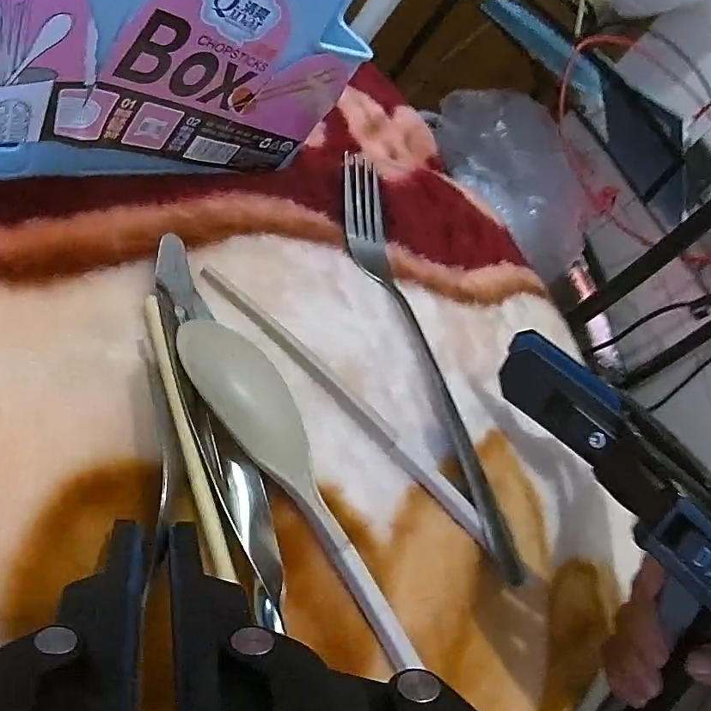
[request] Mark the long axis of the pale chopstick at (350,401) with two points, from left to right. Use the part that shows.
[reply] (203,267) and (488,542)
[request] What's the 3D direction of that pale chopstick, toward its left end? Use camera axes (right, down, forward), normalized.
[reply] [-0.72, -0.67, -0.18]
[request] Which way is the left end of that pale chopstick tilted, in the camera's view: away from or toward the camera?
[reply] Toward the camera.
